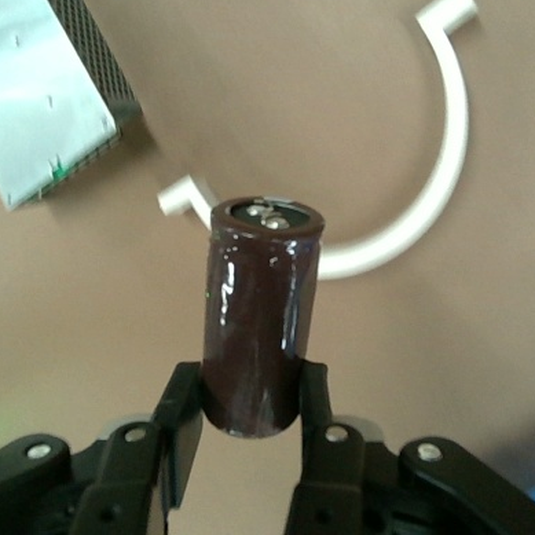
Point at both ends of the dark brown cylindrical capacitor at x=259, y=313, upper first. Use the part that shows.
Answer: x=272, y=199 and x=245, y=436
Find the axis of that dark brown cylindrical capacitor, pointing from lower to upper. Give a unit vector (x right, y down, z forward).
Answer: (0.11, -0.96, -0.26)
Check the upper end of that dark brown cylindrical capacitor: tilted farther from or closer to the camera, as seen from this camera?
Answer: closer
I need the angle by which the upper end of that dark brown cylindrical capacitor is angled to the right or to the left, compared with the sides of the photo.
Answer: right by 7 degrees
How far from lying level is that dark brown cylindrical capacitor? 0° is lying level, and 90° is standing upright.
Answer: 2 degrees
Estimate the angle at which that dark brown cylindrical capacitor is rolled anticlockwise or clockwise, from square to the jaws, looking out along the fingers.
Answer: clockwise by 8 degrees
